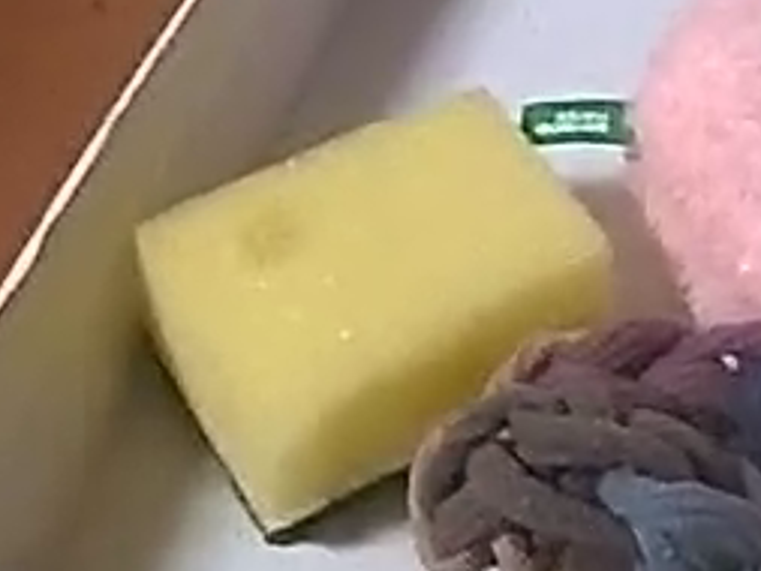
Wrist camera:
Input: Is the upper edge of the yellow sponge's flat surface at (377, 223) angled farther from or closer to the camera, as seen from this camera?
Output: Farther from the camera
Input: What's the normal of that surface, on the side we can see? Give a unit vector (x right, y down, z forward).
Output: (-0.03, -0.58, -0.82)
